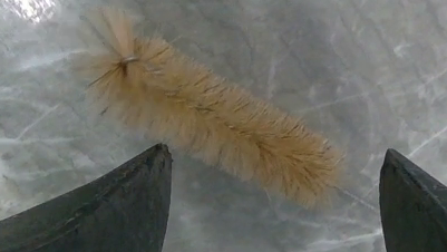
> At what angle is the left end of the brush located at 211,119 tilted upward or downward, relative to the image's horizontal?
up by 27°
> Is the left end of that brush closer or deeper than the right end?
closer
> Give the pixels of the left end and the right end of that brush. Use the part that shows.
74,50 and 338,183
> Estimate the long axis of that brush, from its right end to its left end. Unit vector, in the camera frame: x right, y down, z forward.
[-0.84, -0.43, -0.31]
